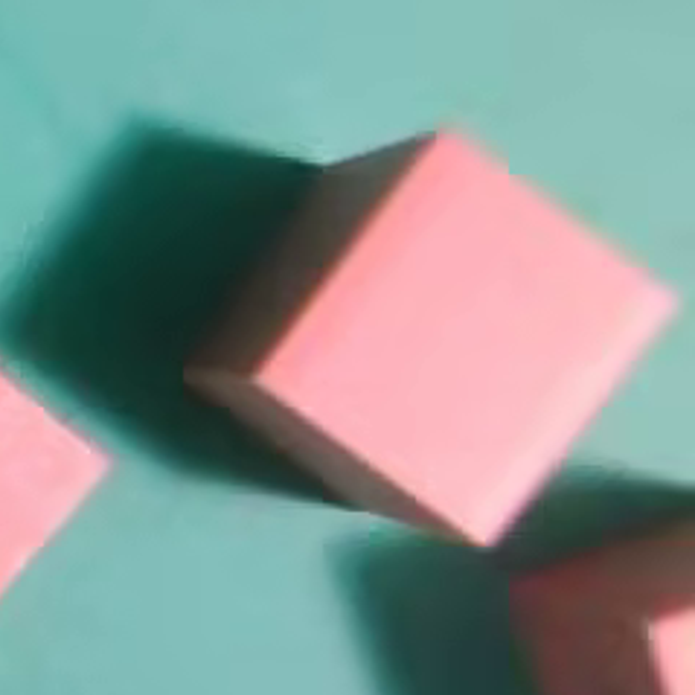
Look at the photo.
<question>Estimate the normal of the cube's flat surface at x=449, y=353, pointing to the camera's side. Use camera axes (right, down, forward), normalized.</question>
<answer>x=0.35, y=0.04, z=-0.94</answer>
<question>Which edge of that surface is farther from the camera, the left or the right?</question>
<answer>right</answer>
